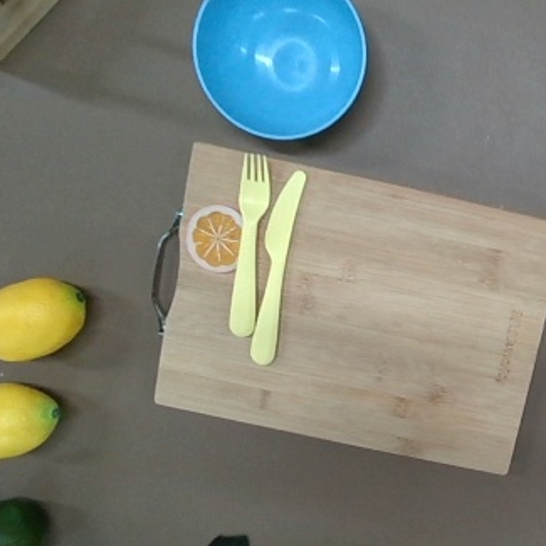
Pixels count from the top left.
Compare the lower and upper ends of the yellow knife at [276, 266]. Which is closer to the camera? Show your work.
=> Ends: upper [290, 169]; lower [262, 364]
Axis, lower to upper (right, down, forward): (0.14, -0.98, -0.16)
Result: Upper.
